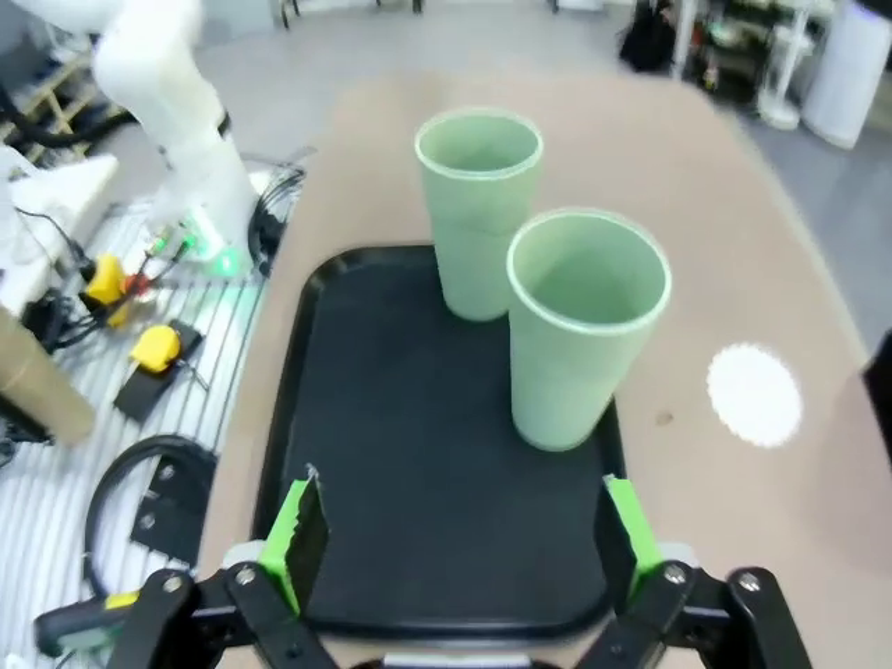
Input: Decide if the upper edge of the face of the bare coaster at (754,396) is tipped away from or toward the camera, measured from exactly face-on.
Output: away from the camera
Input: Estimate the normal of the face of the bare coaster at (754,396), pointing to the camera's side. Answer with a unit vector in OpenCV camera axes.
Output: (-0.05, -0.59, -0.81)
